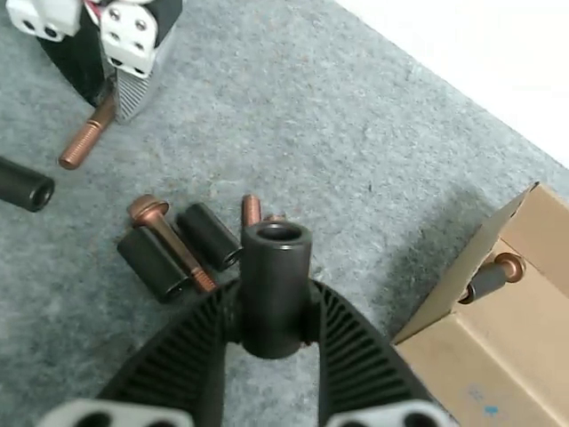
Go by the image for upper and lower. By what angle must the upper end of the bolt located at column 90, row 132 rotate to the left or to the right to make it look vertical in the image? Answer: turn it to the left by 35°
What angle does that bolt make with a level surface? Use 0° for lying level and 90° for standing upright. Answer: 5°
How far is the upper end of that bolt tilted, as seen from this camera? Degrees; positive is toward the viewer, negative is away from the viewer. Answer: -34
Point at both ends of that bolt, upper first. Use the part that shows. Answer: column 116, row 96 and column 65, row 168
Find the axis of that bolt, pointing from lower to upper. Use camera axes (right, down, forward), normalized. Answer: x=0.21, y=-0.80, z=0.56
